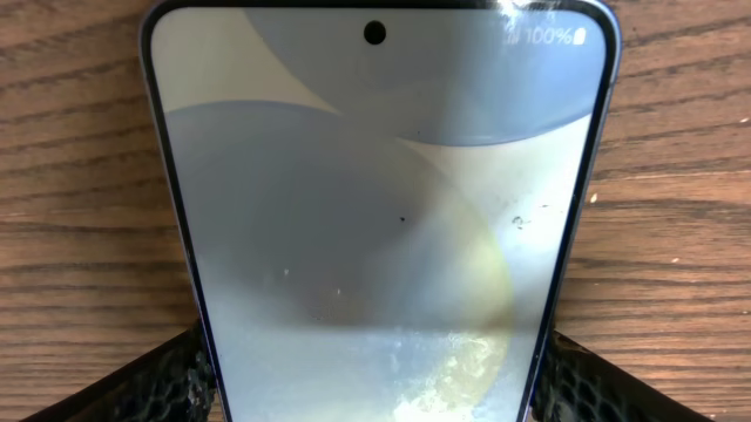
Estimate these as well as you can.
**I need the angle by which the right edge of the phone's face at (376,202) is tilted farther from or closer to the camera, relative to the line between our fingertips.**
Closer by 1°.

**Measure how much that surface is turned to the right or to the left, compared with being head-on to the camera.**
Left by 1°.

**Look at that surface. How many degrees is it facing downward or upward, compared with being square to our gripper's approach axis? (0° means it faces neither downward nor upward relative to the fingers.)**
Up by 3°.

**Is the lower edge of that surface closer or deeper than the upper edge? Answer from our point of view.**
Deeper.

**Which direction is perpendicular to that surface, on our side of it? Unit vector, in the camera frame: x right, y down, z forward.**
[-0.02, 0.39, -0.92]

